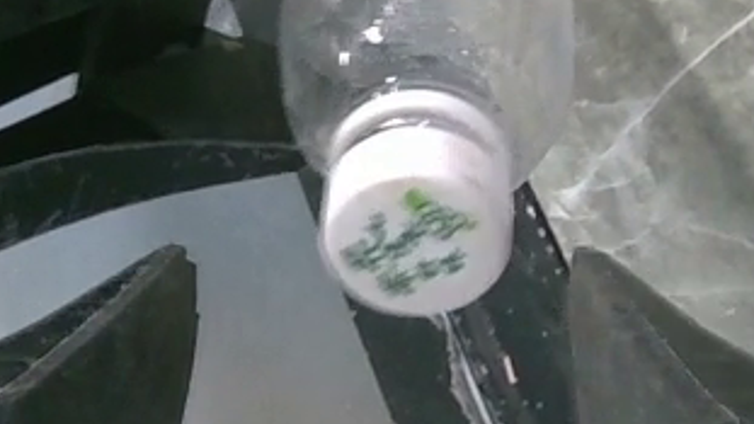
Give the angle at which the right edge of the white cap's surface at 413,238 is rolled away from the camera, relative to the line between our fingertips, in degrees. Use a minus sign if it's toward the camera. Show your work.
Normal (right, down, forward): x=-0.07, y=0.59, z=-0.81
Line between the fingertips: x=1.00, y=0.00, z=-0.05
Result: -2
